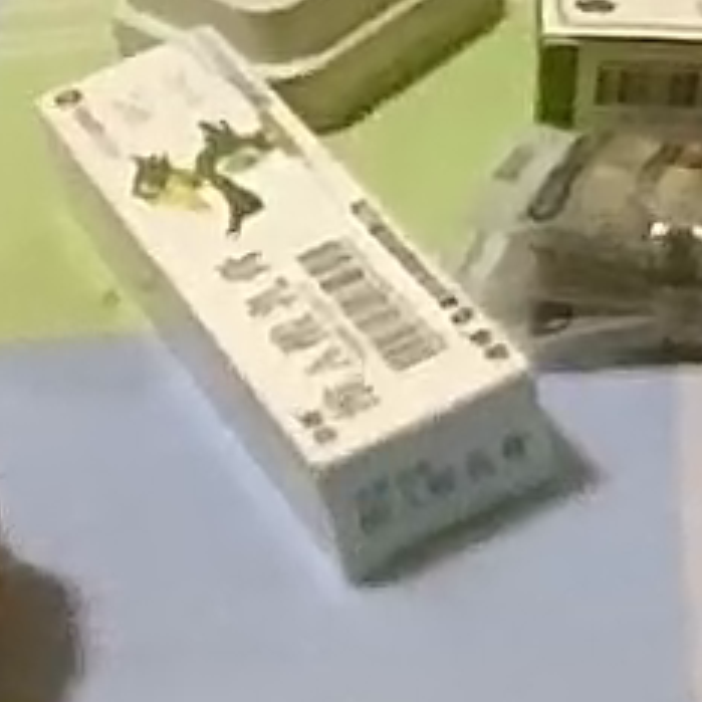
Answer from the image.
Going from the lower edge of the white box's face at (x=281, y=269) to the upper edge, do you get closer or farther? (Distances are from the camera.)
Farther
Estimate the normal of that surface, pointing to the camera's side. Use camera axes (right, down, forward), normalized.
x=-0.17, y=-0.74, z=-0.65
